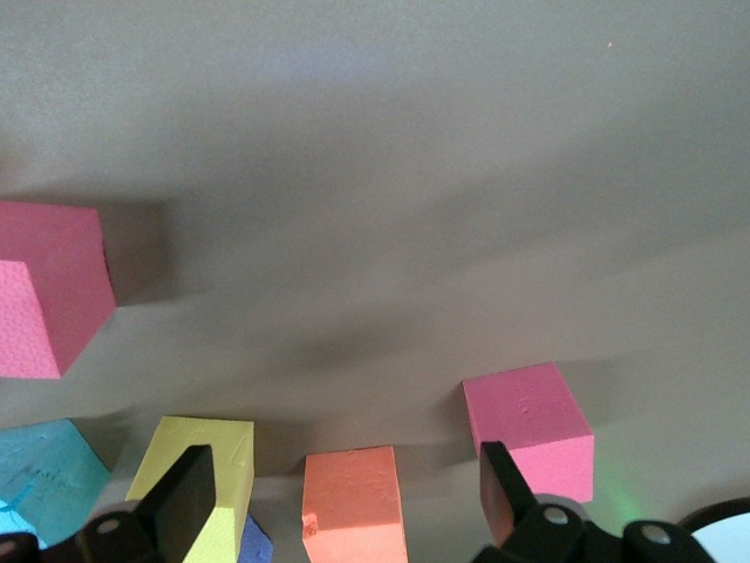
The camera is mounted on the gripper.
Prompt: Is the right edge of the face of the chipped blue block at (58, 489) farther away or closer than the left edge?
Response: Farther away

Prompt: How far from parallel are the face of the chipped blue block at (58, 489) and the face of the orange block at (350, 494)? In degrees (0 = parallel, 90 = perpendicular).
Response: 88 degrees

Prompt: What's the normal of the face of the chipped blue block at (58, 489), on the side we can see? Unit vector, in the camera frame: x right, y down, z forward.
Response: (0.99, -0.15, -0.05)

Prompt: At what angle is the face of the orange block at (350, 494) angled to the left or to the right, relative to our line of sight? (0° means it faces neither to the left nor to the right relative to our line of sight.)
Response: 10 degrees left

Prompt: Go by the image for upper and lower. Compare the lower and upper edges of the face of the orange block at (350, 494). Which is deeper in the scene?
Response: Upper

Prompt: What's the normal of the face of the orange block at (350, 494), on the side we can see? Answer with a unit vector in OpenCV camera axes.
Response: (-0.12, -0.85, -0.51)

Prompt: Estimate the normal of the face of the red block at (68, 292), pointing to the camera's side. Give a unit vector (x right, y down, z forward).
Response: (0.99, 0.07, 0.08)

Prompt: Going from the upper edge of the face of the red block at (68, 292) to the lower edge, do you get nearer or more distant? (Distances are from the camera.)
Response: More distant

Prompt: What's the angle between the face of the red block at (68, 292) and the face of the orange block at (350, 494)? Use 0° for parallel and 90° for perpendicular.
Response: 77 degrees

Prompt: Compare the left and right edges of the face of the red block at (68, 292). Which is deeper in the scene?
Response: Right

